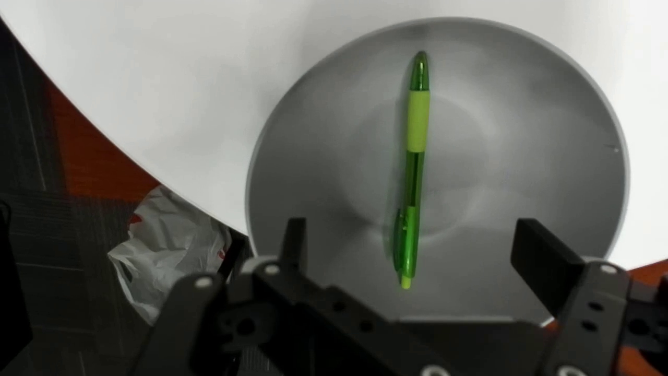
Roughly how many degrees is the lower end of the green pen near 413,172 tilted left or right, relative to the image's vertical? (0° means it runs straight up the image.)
Left by 5 deg
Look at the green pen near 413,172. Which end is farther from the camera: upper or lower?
The lower end
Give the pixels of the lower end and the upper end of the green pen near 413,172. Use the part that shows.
402,288 and 424,51
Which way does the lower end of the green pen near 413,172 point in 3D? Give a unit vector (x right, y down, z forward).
x=0.00, y=0.92, z=0.40
